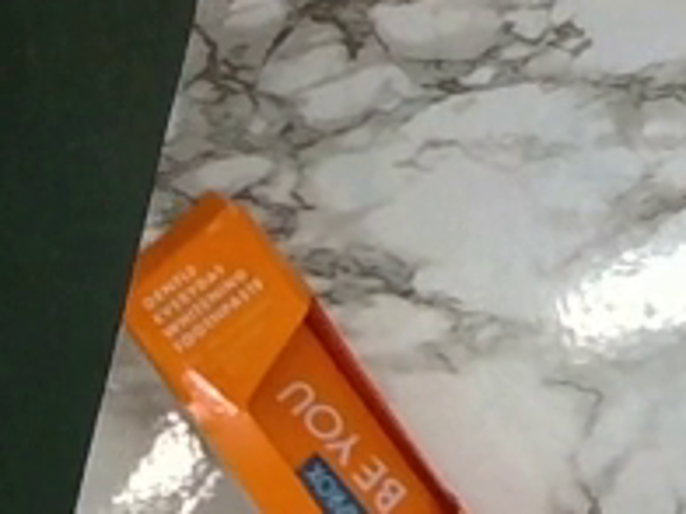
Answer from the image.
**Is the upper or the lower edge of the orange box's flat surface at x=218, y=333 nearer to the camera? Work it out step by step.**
Normal (right, down, forward): [0.12, -0.26, -0.96]
Result: the lower edge

